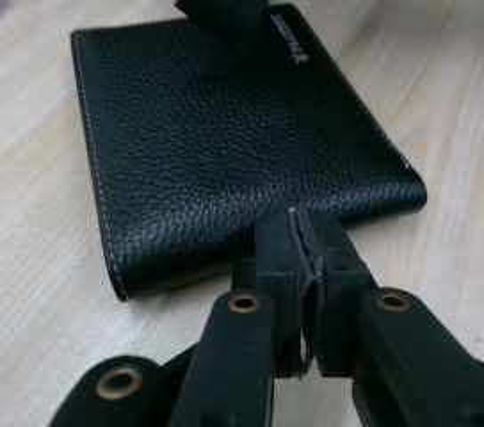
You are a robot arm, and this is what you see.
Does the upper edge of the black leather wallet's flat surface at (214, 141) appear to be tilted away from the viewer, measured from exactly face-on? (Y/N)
Y
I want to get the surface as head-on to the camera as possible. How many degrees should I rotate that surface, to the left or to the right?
Turn it 4 degrees to the right
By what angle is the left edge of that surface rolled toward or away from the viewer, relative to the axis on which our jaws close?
3 degrees toward the viewer
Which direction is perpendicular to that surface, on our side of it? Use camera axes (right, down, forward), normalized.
x=0.01, y=-0.50, z=-0.86
